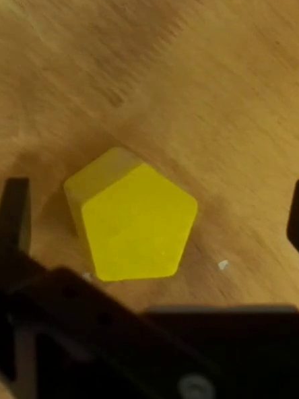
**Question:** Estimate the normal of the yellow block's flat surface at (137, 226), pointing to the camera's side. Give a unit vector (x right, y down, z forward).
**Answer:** (0.28, 0.18, -0.94)

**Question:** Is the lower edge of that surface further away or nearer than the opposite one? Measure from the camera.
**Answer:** further away

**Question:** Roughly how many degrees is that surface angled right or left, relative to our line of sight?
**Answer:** 15 degrees right

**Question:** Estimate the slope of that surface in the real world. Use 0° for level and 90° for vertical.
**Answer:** 2 degrees

